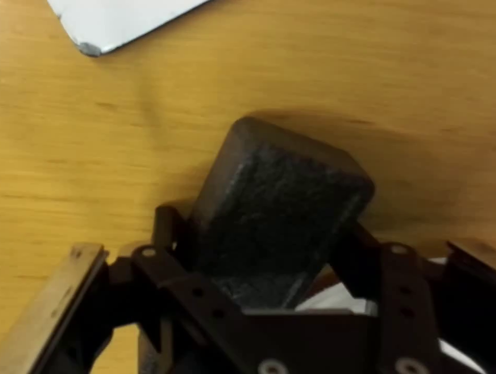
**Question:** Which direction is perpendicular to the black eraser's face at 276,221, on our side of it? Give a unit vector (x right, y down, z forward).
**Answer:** [0.13, 0.42, -0.90]

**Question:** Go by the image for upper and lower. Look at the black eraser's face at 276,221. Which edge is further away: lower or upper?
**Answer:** Lower.

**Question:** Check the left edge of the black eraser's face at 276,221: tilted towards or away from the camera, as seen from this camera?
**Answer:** Towards.

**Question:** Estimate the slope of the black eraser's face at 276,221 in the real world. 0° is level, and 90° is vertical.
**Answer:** 6°.

